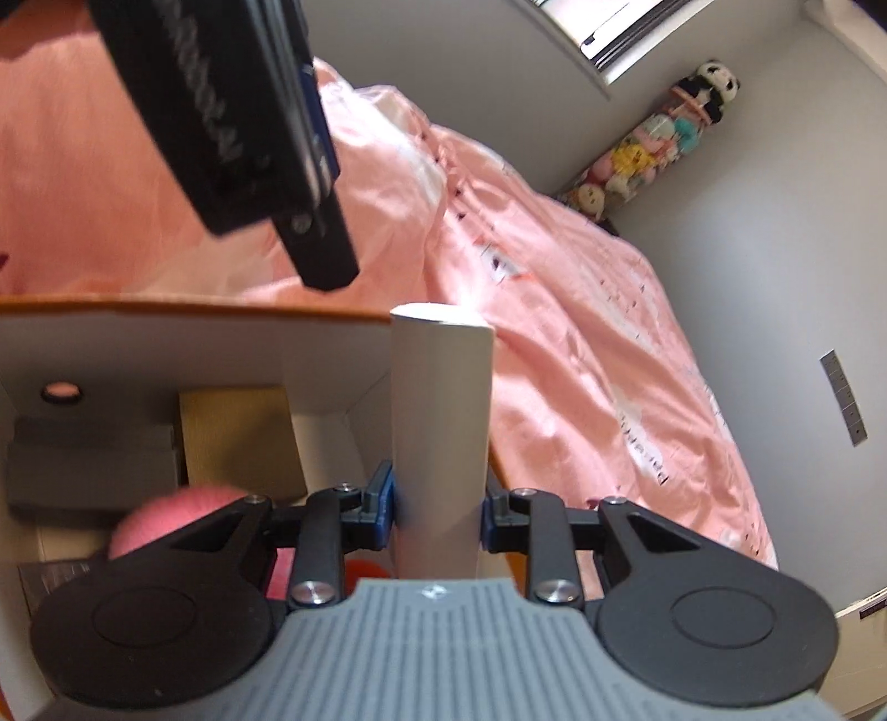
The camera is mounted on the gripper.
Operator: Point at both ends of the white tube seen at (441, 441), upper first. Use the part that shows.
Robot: (445, 303) and (437, 578)
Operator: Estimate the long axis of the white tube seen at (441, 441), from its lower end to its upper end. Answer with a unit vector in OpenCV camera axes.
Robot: (0.03, -0.98, -0.20)
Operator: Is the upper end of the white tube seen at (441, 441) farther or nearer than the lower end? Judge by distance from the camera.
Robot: nearer
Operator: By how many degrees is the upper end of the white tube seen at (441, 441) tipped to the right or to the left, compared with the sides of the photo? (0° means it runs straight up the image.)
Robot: 2 degrees right
